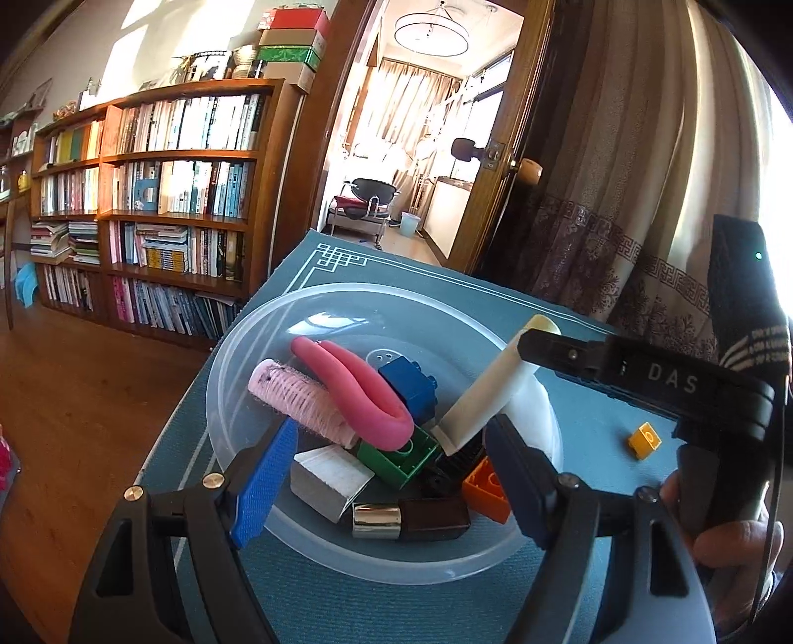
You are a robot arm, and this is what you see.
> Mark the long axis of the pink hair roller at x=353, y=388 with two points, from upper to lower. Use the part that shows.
x=302, y=331 and x=406, y=443
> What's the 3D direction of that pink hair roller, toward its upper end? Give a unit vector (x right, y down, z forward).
x=-0.60, y=-0.40, z=0.69
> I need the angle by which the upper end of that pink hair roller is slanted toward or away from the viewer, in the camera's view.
Away from the viewer by 45°
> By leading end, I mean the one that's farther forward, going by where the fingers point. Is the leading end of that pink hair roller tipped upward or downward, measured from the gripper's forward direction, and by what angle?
Upward by 17°
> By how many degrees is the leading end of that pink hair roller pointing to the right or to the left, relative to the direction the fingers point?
To the left by 37°
